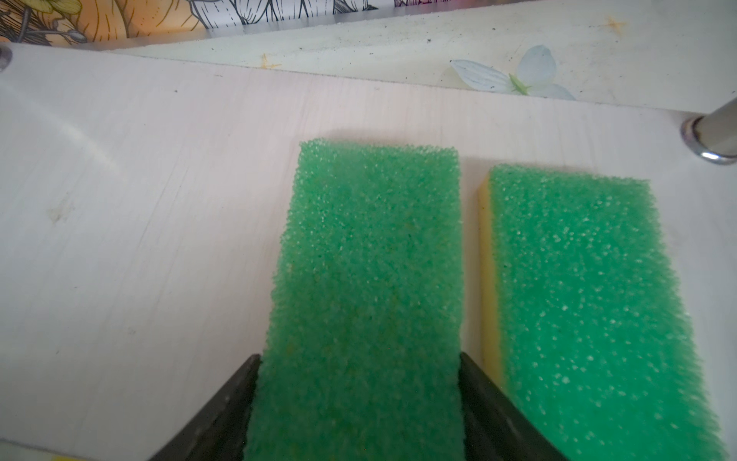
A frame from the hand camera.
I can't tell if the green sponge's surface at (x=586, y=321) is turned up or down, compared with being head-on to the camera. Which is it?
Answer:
Up
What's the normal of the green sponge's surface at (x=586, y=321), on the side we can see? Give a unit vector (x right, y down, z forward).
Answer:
[0.00, -0.35, -0.94]
